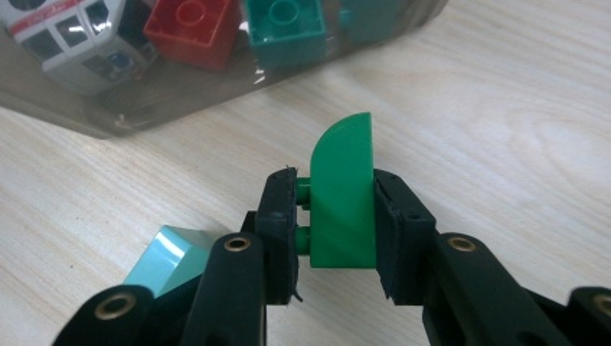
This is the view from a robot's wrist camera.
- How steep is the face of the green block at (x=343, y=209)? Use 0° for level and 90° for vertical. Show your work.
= Normal (right, down, forward): x=-0.04, y=-0.14, z=-0.99
Up: x=-0.06, y=-0.24, z=-0.97
Result: 6 degrees.
